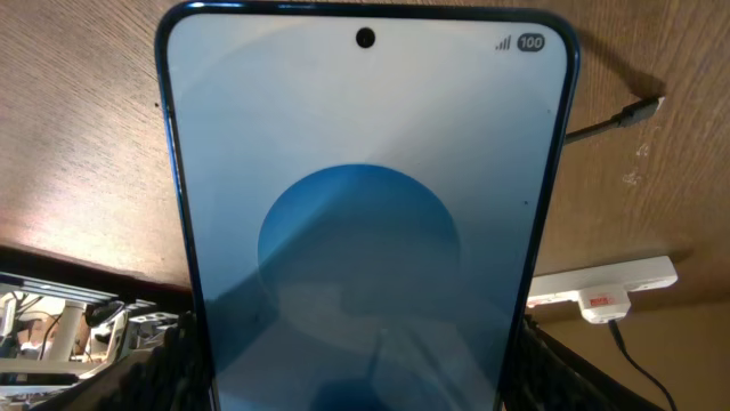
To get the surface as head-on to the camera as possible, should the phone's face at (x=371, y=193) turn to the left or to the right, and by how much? turn it 1 deg right
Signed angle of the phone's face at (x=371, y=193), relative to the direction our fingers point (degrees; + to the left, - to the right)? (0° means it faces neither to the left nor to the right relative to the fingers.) 1
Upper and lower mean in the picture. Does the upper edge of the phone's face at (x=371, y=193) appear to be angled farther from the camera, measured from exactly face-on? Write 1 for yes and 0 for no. 0
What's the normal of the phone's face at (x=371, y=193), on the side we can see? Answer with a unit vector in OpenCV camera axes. [-0.03, 0.37, -0.93]
